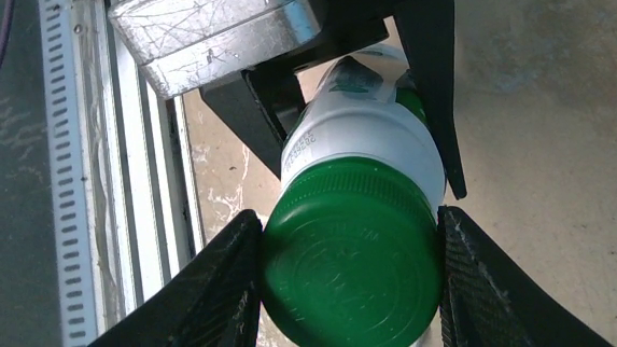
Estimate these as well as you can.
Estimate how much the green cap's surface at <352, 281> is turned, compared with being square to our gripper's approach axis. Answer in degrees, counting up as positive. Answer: 19
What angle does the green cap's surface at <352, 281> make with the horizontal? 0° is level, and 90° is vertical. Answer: 22°
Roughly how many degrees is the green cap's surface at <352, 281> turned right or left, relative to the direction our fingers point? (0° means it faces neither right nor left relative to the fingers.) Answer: Left by 2°
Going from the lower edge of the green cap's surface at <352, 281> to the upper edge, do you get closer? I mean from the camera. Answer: Yep
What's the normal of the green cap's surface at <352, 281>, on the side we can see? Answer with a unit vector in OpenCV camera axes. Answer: x=-0.13, y=0.34, z=-0.93
